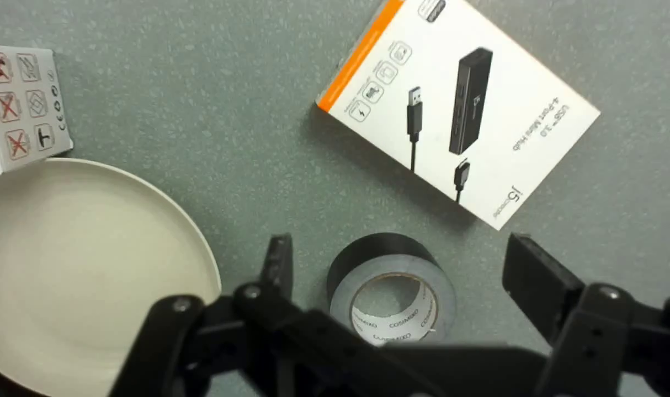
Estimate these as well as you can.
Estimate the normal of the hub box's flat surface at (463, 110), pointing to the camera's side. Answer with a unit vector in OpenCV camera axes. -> (0.07, 0.29, -0.95)
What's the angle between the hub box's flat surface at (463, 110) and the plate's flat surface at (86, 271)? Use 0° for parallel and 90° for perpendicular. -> 0 deg.
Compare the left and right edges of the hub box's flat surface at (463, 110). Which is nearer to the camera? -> Left.
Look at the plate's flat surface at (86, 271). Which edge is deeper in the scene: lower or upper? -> Lower.
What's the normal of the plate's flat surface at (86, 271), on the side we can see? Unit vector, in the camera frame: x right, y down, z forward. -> (0.08, 0.29, -0.95)
